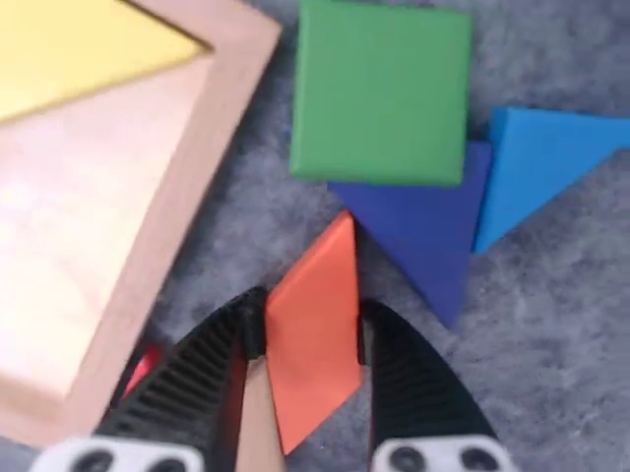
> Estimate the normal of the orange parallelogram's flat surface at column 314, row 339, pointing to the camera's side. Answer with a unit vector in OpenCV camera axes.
[0.04, 0.39, -0.92]
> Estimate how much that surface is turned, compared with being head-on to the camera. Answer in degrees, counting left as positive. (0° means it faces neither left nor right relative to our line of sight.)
-3
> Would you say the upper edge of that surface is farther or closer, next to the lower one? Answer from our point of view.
closer
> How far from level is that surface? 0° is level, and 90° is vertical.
4 deg
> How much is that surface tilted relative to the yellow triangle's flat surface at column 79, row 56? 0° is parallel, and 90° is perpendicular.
2 deg
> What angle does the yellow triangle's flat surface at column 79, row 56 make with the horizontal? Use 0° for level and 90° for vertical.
2 deg
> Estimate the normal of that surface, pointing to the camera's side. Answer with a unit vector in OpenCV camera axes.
[0.07, 0.36, -0.93]
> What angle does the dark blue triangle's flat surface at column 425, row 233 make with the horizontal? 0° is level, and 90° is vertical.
1 deg
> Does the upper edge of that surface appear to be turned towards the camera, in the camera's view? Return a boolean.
true
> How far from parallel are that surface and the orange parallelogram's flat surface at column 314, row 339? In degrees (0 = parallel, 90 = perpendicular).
4 deg
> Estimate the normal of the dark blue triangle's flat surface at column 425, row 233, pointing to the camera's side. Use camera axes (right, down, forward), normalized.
[0.06, 0.32, -0.94]
